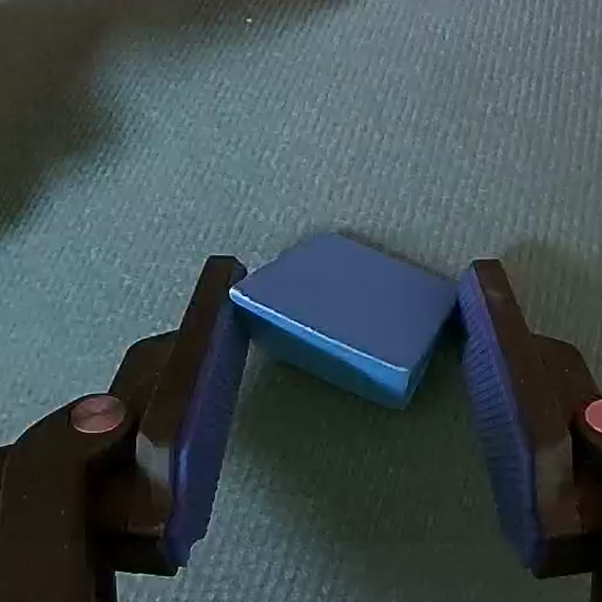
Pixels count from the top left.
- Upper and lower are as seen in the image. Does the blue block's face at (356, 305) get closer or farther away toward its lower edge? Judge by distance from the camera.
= closer
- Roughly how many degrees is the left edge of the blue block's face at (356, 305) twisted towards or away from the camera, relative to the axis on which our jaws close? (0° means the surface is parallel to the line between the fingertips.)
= towards by 10 degrees
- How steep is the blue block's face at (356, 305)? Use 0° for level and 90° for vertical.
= 28 degrees
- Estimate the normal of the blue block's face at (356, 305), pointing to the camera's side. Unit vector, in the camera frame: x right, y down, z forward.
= (0.14, -0.70, -0.70)
